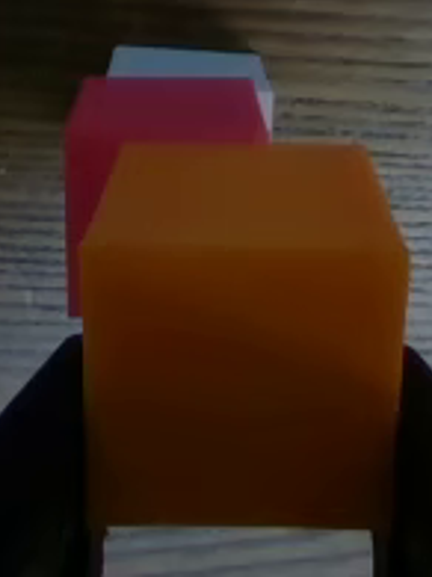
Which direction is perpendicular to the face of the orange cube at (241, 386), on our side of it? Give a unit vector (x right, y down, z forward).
x=0.00, y=0.41, z=-0.91

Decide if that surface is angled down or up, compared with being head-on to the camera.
Down.

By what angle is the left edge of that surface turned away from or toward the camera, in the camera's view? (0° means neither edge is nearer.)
1 degree toward.

